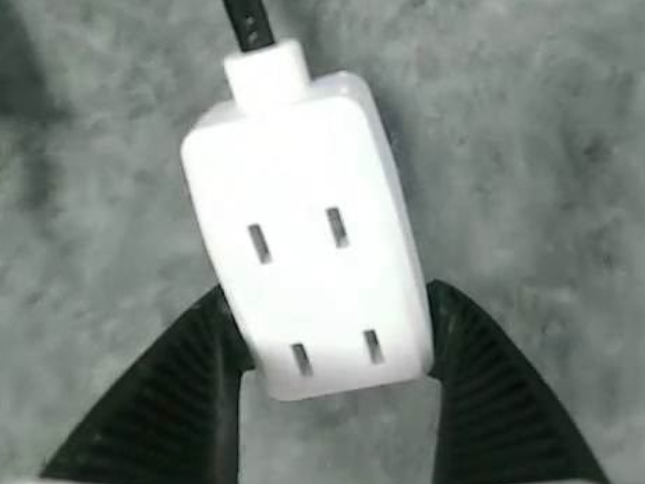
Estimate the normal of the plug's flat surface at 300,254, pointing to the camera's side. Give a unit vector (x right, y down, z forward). [-0.05, 0.47, -0.88]
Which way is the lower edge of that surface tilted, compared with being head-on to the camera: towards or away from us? Away
